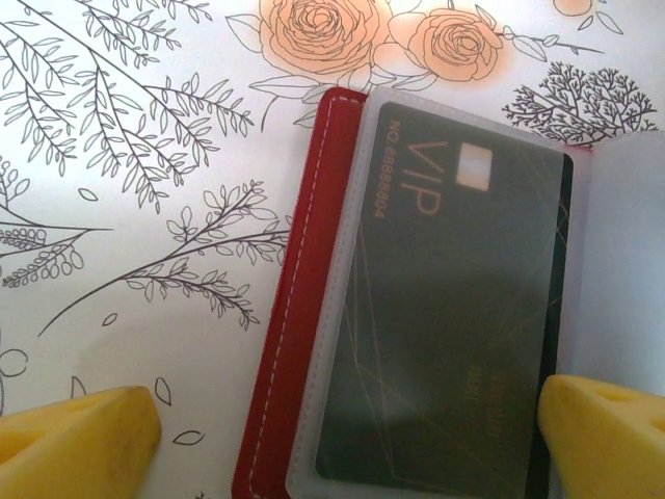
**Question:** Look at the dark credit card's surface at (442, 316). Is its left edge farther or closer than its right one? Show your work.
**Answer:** Normal (right, down, forward): x=0.08, y=-0.21, z=-0.97
Result: closer

